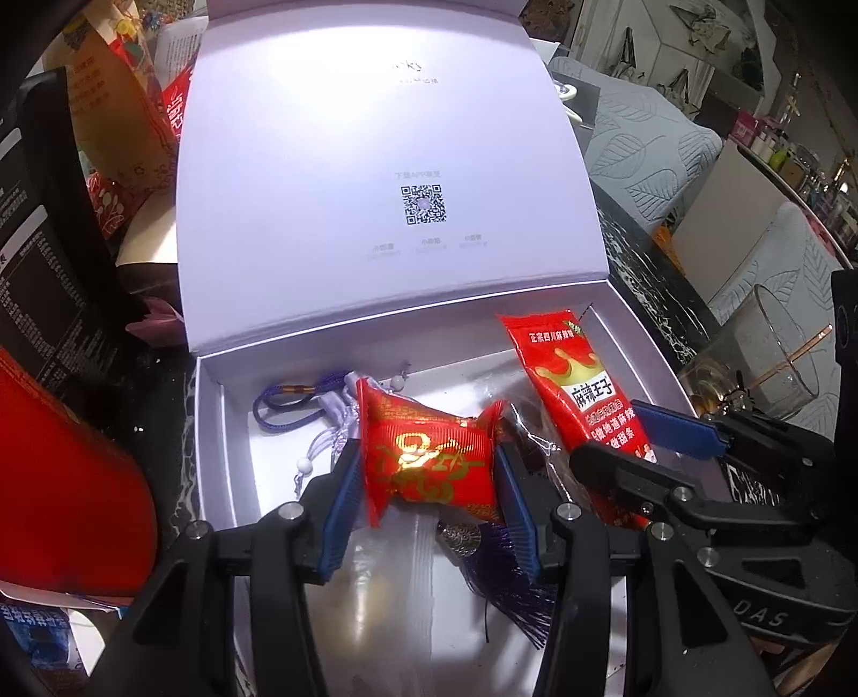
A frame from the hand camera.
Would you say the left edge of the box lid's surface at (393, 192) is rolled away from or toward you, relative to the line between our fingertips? Toward.
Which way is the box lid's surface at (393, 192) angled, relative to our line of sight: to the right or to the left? Right.
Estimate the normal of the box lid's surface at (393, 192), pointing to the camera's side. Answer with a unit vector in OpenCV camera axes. x=0.30, y=0.06, z=-0.95
